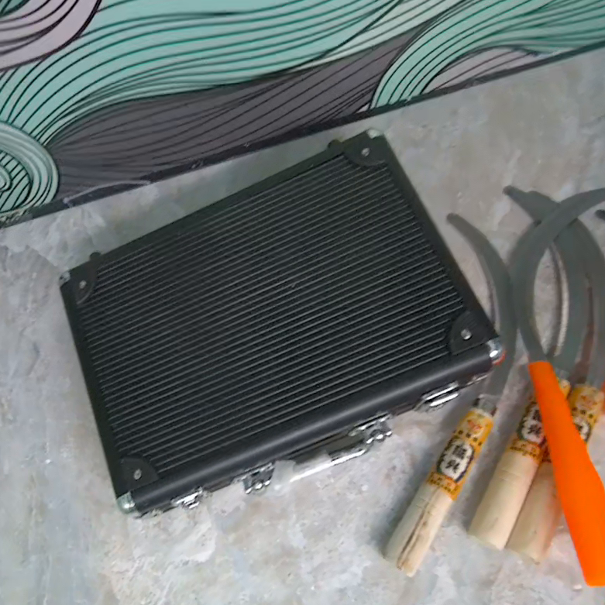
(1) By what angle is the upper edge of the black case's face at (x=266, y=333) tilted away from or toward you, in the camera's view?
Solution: 19 deg away from me.
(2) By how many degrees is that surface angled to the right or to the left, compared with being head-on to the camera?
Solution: 5 deg to the left.
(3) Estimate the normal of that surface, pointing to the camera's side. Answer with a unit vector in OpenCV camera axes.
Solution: (-0.02, -0.38, -0.93)
